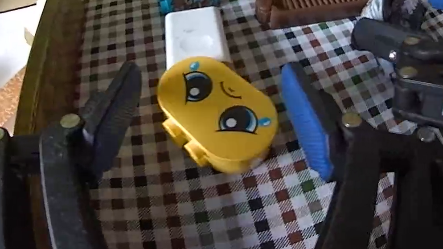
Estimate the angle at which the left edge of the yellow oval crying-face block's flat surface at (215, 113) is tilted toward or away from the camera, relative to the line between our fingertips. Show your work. Normal (right, down, forward): (-0.05, -0.35, -0.94)
Line between the fingertips: (1.00, -0.01, 0.06)
Result: Away from the camera by 6°.
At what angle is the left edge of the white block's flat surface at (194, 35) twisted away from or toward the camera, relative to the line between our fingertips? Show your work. Normal (right, down, forward): (-0.07, -0.38, -0.92)
Line between the fingertips: (1.00, -0.01, 0.06)
Result: Away from the camera by 7°.
